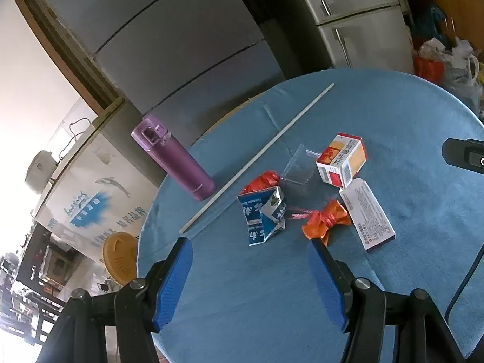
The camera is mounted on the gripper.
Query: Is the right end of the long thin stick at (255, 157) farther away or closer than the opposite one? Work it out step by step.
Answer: Ends: right (333, 83); left (179, 234)
Axis, left to right (right, down, forward): x=0.70, y=-0.70, z=0.14
Result: farther away
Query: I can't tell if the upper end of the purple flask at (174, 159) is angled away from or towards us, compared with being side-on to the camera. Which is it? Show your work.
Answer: Ends: upper (139, 121); lower (209, 195)
Axis, lower to upper (right, down, forward): x=-0.48, y=-0.61, z=-0.62
Result: towards
